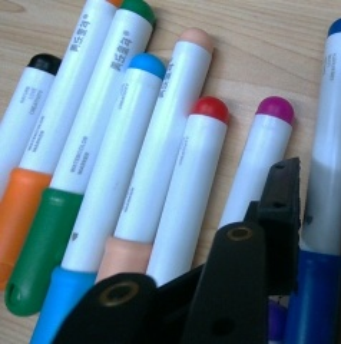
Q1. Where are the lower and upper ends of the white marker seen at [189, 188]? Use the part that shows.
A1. [164, 285] and [213, 98]

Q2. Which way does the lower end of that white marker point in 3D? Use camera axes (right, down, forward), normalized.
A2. [-0.25, 0.97, -0.08]

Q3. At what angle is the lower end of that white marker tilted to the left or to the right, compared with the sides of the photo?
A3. 15° left

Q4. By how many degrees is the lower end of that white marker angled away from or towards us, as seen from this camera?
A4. 3° towards

